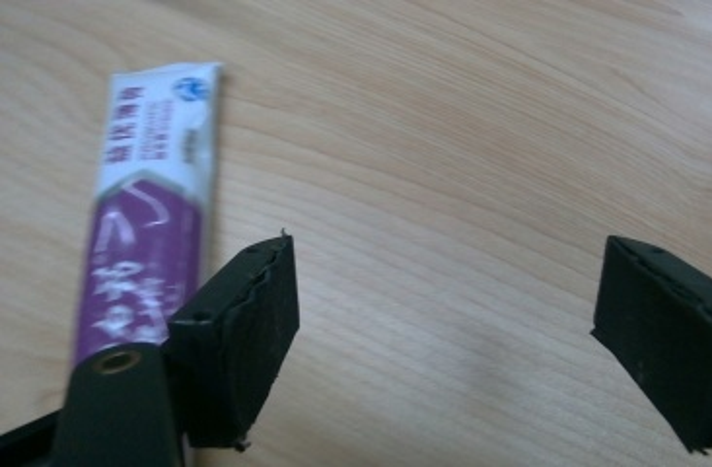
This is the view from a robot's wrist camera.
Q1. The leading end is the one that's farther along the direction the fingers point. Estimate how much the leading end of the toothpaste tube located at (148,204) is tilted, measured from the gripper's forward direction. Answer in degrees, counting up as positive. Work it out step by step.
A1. Ends: upper (173,49); lower (125,362)
Axis, lower to upper (right, down, forward): x=-0.09, y=-0.89, z=0.46
Fingers: x=0.12, y=-0.31, z=0.94
Result: 45

